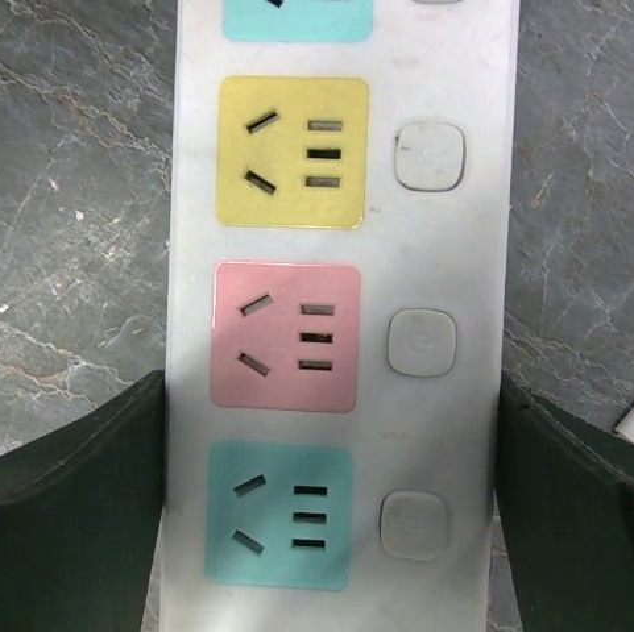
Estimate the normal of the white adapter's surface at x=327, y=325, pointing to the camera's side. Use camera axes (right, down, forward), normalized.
(-0.05, 0.03, -1.00)
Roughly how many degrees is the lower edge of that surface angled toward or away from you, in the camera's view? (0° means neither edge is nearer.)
Away from me by 3 degrees.
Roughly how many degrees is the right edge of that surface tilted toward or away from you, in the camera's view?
Toward me by 2 degrees.
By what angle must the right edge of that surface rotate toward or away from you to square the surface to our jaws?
Turn it away from me by 1 degree.
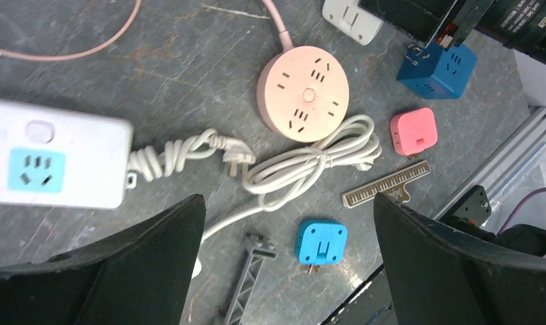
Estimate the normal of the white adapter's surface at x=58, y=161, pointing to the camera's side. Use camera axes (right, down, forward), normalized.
(0.34, 0.16, -0.93)
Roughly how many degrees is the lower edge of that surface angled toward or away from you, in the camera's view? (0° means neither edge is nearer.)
Away from me by 10 degrees.
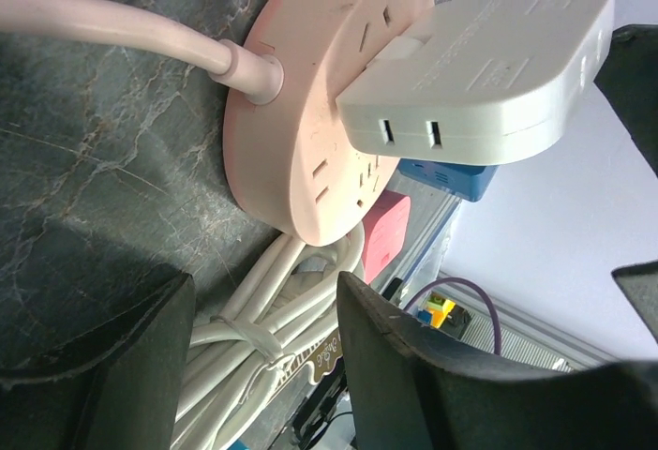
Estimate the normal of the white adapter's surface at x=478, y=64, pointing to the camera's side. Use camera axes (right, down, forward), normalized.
(-0.30, -0.70, -0.65)
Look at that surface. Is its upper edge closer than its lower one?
No.
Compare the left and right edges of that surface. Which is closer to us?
The right edge.
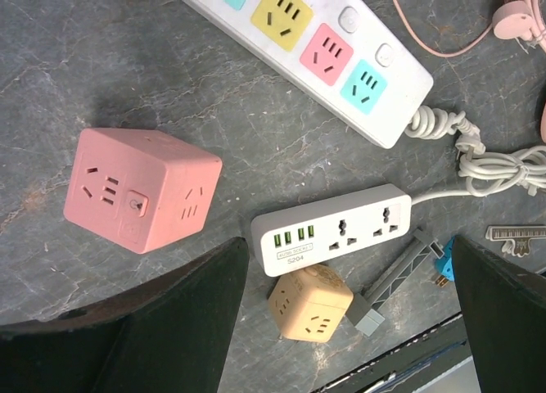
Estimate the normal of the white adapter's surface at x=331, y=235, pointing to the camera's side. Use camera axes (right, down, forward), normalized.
(0.29, 0.36, -0.88)
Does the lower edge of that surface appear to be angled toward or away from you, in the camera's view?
Away from me.
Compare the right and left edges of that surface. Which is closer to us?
The left edge.
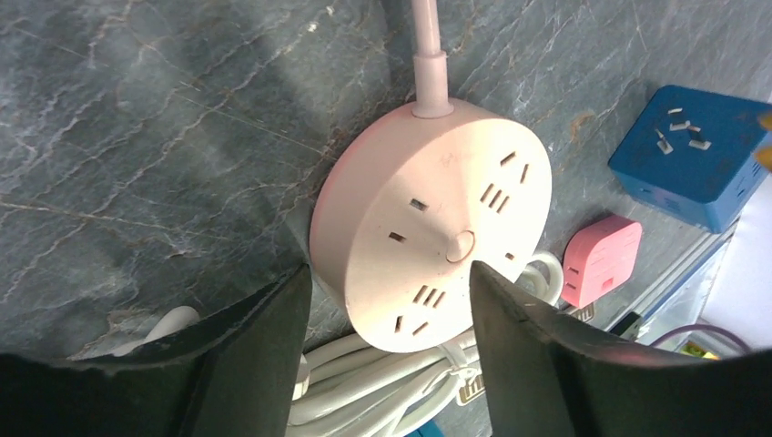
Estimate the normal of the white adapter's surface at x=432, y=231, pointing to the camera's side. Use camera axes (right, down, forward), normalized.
(0.52, 0.44, -0.73)
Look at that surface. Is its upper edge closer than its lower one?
Yes.
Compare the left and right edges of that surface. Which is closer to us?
The left edge.
